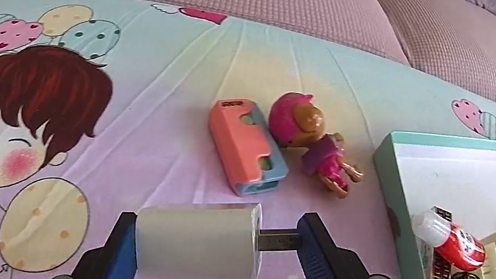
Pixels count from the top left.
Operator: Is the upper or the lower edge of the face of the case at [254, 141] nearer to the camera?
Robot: The lower edge.
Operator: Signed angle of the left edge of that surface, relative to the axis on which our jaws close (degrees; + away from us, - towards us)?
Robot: -15
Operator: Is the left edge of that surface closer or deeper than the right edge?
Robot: Closer.
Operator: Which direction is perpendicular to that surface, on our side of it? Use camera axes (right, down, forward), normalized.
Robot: [0.33, -0.60, -0.72]
